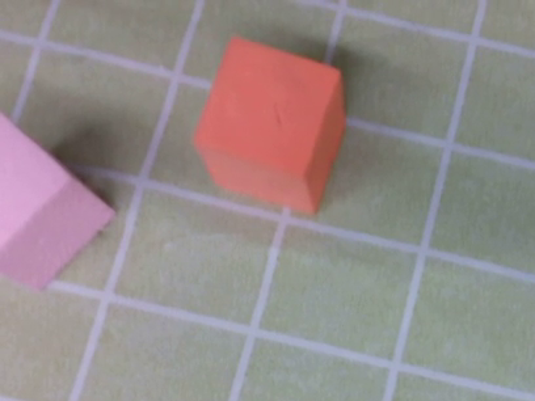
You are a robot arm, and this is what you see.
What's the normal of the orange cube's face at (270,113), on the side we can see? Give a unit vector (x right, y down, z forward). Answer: [-0.13, -0.32, -0.94]
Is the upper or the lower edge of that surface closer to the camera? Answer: The lower edge
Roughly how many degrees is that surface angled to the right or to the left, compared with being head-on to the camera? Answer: To the left by 8°
